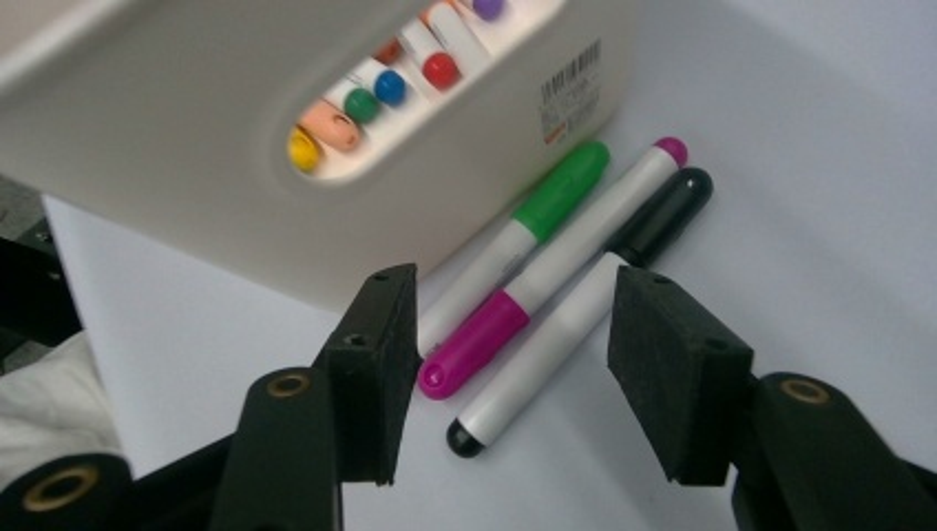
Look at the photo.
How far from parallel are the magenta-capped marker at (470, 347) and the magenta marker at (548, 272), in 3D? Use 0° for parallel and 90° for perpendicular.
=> 0°
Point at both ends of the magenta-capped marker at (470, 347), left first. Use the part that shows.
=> (424, 391) and (515, 303)
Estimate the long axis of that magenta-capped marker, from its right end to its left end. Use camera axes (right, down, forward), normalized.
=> [-0.72, 0.69, -0.10]
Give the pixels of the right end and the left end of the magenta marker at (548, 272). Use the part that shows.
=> (680, 141) and (425, 392)
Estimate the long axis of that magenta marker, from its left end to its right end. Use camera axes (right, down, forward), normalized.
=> [0.72, -0.69, 0.10]
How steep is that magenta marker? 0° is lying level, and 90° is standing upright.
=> 2°
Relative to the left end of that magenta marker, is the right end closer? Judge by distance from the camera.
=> nope
